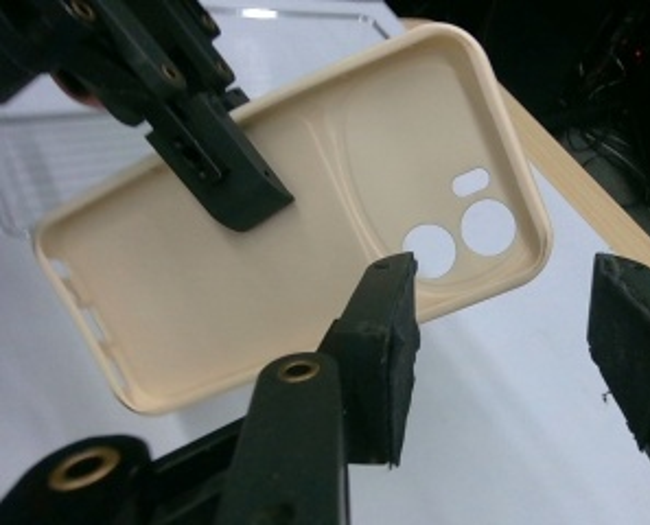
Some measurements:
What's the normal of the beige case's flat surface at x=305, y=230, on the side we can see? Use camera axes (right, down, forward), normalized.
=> (-0.34, 0.16, -0.93)
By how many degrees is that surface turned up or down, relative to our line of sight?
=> Down by 6°.
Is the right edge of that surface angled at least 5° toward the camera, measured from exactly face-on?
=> Yep.
